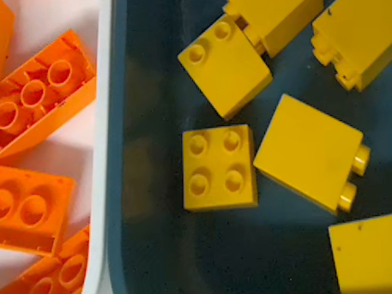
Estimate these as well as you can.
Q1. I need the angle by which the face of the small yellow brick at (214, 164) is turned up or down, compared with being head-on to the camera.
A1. up by 6°

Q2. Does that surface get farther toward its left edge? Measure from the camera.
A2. yes

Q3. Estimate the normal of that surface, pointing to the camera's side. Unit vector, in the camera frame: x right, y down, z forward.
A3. x=-0.29, y=-0.13, z=-0.95

